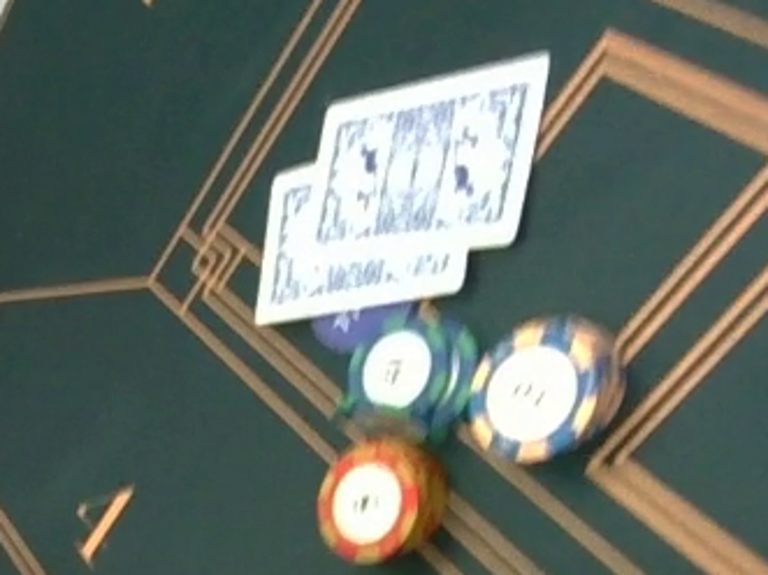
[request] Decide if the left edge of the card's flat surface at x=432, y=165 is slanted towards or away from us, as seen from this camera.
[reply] Away
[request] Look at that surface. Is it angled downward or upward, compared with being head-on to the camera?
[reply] Up
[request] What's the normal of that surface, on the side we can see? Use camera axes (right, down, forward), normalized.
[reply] (-0.50, -0.32, -0.80)
